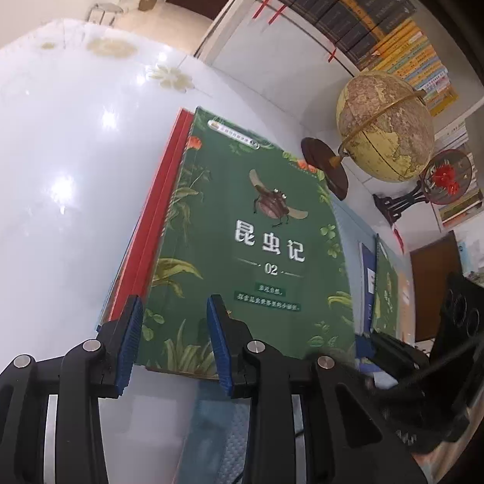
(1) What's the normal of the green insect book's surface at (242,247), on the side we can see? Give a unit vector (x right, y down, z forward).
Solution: [0.50, -0.37, -0.78]
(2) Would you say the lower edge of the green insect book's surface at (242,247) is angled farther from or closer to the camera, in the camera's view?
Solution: Closer to the camera
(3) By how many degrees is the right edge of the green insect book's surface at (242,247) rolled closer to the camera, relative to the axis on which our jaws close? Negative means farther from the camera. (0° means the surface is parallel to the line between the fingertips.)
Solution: -14
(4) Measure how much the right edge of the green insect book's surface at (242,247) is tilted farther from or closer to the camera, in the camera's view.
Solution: Farther from the camera by 32 deg
